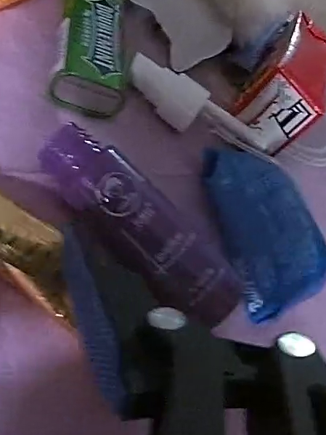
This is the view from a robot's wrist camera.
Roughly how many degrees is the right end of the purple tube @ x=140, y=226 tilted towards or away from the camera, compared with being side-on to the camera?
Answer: towards the camera by 1 degree
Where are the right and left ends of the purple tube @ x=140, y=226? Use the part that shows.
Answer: x=228, y=315 and x=50, y=137
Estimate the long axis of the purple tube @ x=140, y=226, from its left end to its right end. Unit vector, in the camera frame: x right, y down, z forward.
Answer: x=0.72, y=0.69, z=0.01
